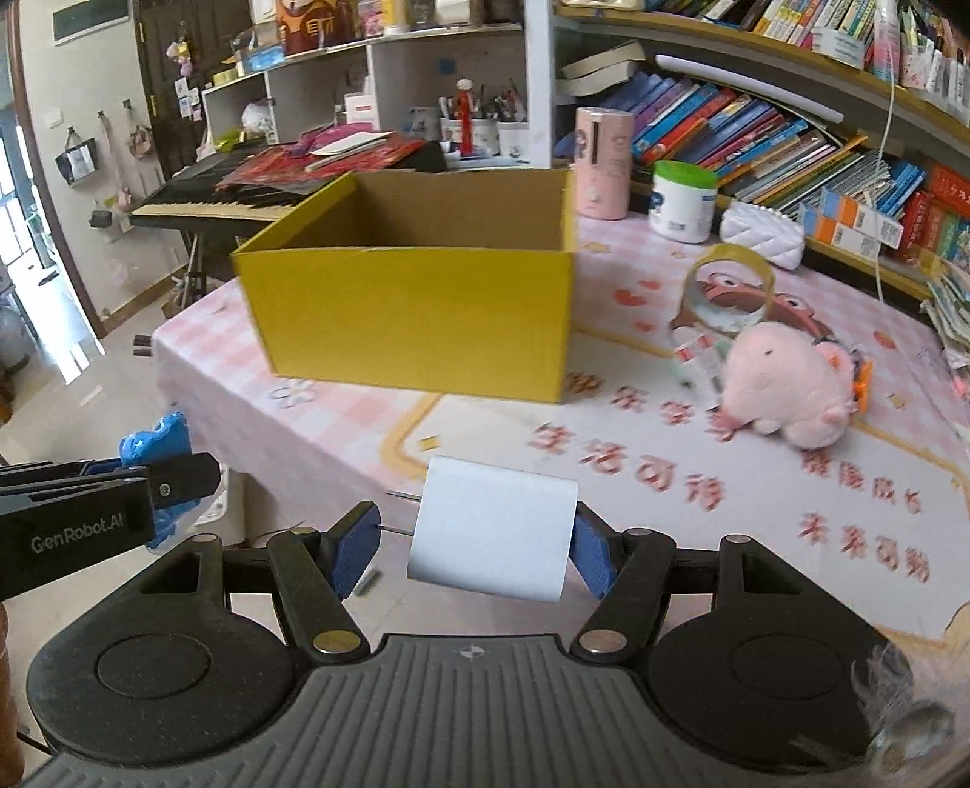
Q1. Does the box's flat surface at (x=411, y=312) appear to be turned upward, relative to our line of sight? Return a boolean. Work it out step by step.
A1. Normal (right, down, forward): (-0.17, 0.67, -0.72)
Result: false

